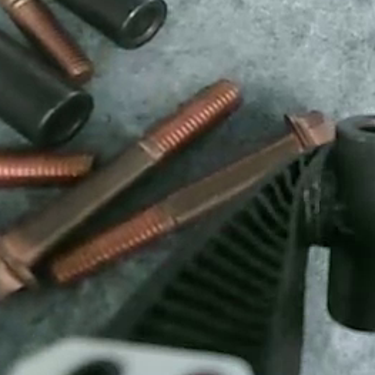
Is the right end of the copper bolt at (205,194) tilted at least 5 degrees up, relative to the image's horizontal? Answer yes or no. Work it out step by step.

Ends: right (331,121); left (55,280)
Result: yes

